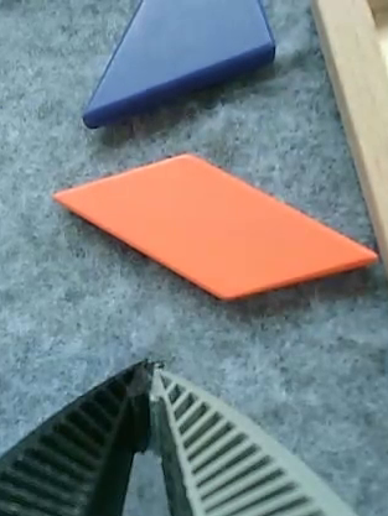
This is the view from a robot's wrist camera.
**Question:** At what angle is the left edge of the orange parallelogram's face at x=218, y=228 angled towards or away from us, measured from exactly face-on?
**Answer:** 5 degrees away

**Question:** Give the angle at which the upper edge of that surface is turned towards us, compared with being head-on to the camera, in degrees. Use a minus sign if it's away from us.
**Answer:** -10

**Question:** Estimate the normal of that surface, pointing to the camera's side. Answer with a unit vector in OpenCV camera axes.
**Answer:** (-0.12, -0.11, -0.99)

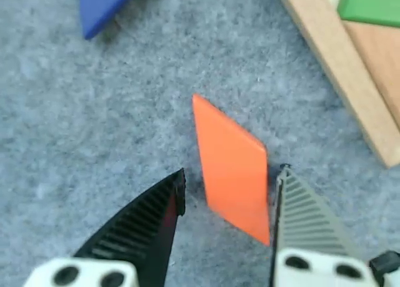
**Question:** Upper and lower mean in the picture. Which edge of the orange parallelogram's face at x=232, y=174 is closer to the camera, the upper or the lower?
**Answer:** Upper

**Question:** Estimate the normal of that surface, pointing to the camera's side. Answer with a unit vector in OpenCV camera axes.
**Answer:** (-0.11, 0.43, -0.90)

